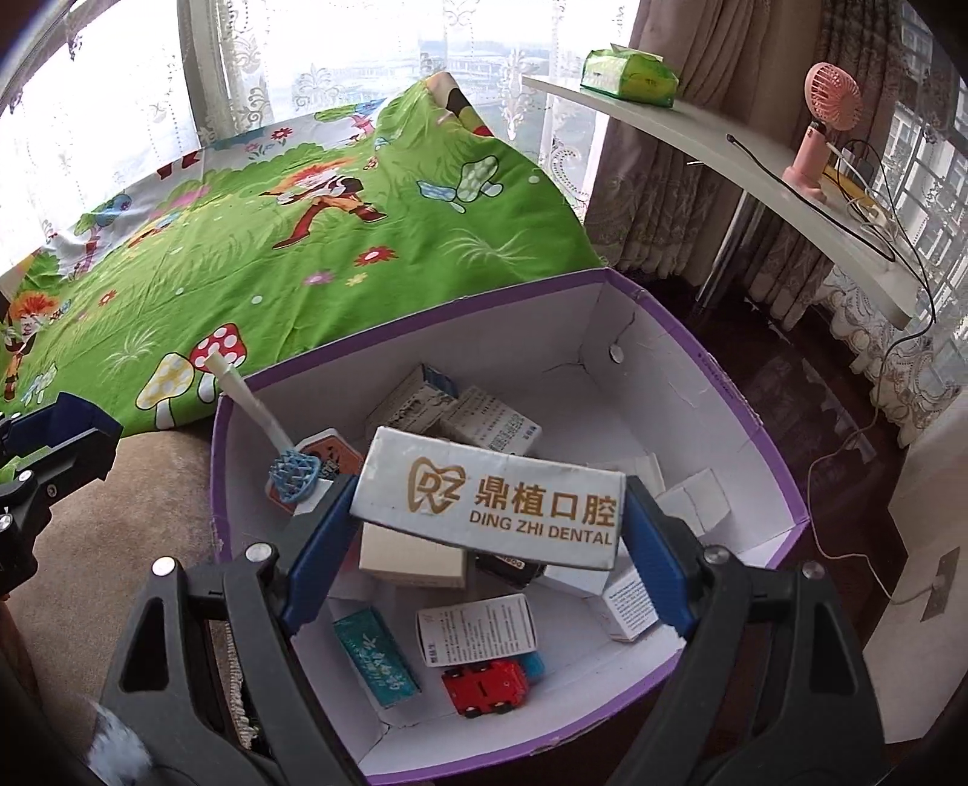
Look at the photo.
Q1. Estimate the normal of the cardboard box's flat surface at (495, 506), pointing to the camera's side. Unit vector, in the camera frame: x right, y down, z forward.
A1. (-0.02, -0.45, -0.89)

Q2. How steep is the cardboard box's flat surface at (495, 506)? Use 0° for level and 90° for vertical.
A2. 8 degrees

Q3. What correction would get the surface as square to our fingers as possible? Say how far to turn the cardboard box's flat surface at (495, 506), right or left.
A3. 0 degrees

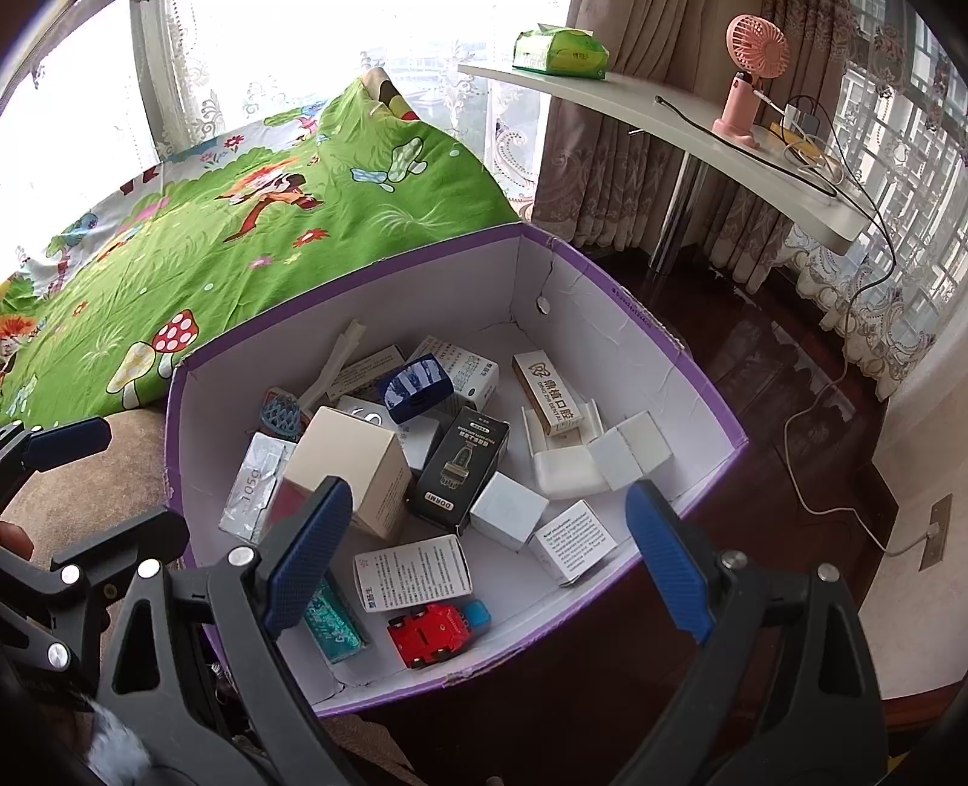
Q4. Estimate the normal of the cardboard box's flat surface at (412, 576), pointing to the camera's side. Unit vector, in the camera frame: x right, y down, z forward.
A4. (0.03, -0.56, -0.83)

